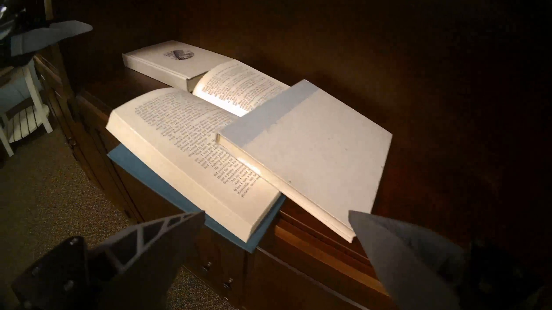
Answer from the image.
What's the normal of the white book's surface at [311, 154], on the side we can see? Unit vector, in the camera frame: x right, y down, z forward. (0.29, -0.64, -0.71)
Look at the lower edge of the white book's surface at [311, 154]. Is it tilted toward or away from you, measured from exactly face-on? toward
